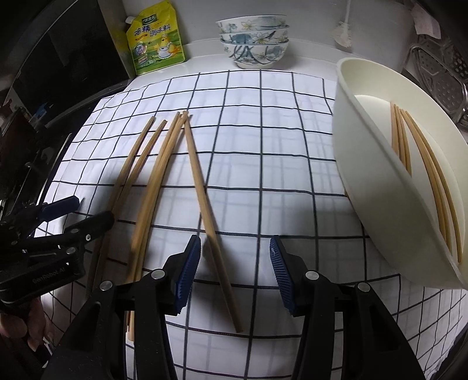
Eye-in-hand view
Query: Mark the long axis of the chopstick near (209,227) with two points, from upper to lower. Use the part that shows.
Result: (186,119) and (240,332)
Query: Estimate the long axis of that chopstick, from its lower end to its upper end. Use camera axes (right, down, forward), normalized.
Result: x=-0.28, y=-0.84, z=0.46
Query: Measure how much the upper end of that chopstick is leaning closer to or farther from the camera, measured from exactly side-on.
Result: farther from the camera by 28 degrees
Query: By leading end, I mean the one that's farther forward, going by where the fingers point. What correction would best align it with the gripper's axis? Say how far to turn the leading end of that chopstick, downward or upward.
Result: turn it downward by 49 degrees
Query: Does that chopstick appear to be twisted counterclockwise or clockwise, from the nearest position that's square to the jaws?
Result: counterclockwise
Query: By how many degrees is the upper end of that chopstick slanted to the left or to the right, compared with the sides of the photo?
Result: to the left by 14 degrees
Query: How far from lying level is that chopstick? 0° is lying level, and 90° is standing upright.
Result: 1 degree
